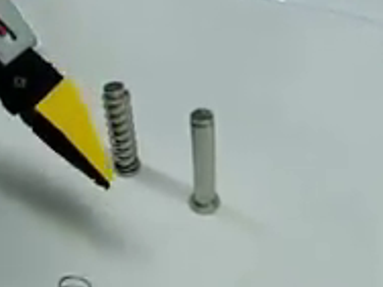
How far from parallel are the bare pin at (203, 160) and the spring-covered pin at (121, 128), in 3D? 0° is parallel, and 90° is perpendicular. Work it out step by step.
Ends: upper (201, 108); lower (204, 212)
Axis, lower to upper (right, down, forward): x=-0.04, y=-0.79, z=-0.62
Other ends: upper (113, 81); lower (129, 175)
Other axis, lower to upper: x=-0.03, y=-0.79, z=-0.61
Result: 0°
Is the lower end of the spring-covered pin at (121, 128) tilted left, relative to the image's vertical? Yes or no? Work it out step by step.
Ends: lower (129, 175); upper (113, 81)
Result: no
